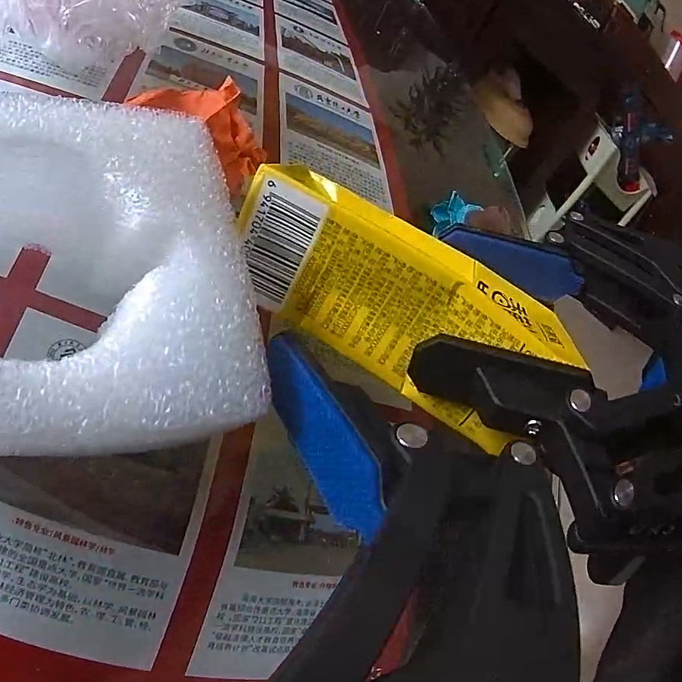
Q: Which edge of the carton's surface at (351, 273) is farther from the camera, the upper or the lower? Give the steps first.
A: Normal (right, down, forward): x=-0.16, y=0.52, z=-0.84
Result: Lower
